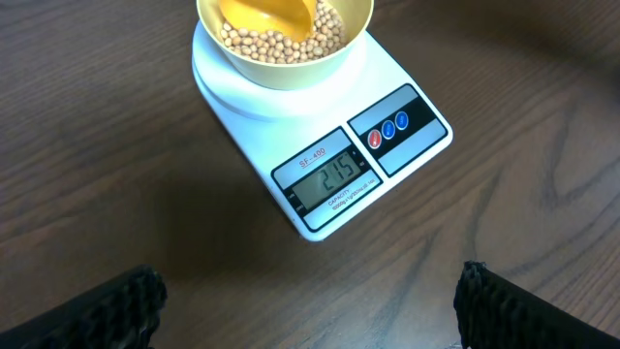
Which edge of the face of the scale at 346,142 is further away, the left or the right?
The right edge.
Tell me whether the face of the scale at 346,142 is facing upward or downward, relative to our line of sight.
Up.
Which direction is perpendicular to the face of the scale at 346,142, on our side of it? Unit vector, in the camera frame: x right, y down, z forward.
x=0.09, y=-0.27, z=-0.96
